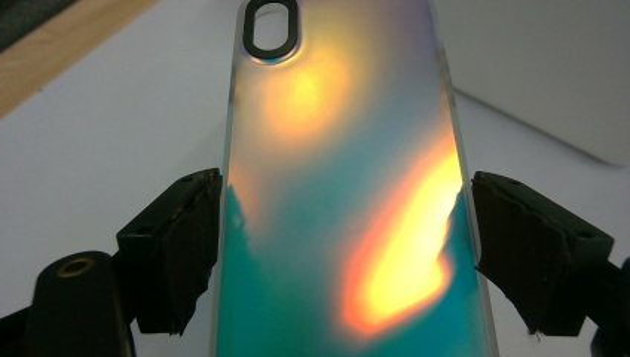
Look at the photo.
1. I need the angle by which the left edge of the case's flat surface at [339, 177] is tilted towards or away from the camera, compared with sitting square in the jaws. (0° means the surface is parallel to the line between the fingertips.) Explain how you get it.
Normal (right, down, forward): (-0.03, -0.35, -0.94)
Line between the fingertips: (1.00, 0.00, 0.00)
Result: 2 deg away from the camera
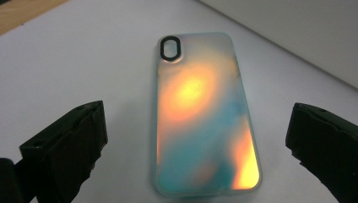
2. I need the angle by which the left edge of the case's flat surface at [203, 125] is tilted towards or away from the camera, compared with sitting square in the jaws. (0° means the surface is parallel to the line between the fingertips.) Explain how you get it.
Normal (right, down, forward): (0.00, -0.46, -0.89)
Line between the fingertips: (1.00, 0.00, 0.00)
Result: 0 deg
